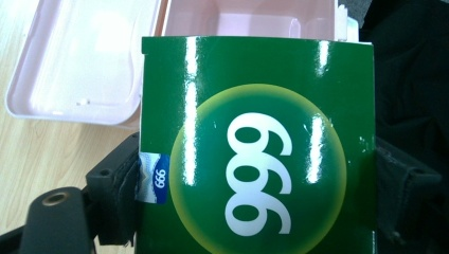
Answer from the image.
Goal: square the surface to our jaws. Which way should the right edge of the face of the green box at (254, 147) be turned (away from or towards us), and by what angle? turn it away from us by 2°
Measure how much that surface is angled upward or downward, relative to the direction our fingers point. upward by 20°
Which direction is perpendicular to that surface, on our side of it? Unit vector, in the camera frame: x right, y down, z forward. (-0.04, -0.05, -1.00)
